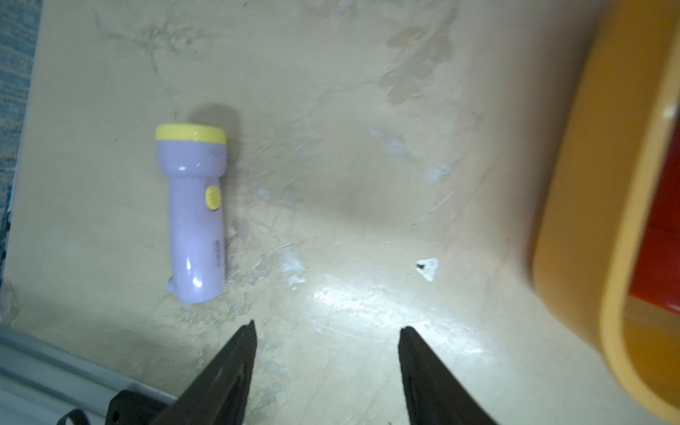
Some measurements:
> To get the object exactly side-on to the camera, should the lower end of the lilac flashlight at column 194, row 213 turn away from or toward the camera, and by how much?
Turn it 10 degrees toward the camera
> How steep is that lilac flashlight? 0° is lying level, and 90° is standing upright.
5 degrees
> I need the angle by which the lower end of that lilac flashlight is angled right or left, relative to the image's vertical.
3 degrees right
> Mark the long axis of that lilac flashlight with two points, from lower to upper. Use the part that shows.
column 199, row 302 and column 189, row 123
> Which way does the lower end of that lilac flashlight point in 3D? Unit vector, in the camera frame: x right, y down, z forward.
(-0.03, 0.99, 0.17)
